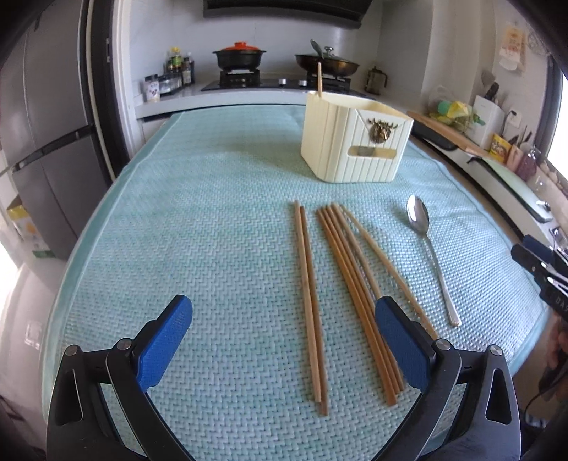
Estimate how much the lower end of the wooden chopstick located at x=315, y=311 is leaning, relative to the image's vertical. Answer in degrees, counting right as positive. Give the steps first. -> Ends: lower x=326, y=415; upper x=301, y=206
Result: 7
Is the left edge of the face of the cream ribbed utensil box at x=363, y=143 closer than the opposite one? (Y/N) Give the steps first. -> Normal (right, down, forward): [0.22, 0.70, -0.68]
Result: Y
